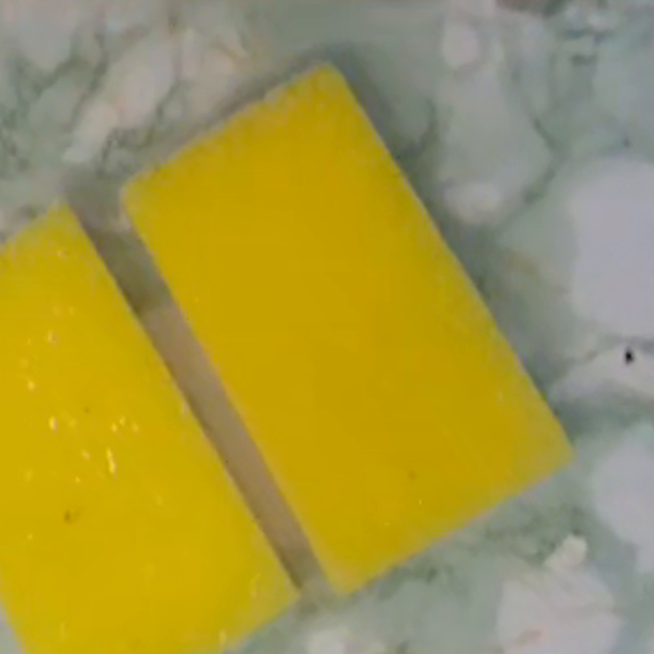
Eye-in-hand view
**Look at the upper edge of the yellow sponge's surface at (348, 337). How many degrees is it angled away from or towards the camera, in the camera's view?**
8 degrees away

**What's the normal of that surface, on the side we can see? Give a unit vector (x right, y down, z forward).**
(-0.02, -0.15, -0.99)

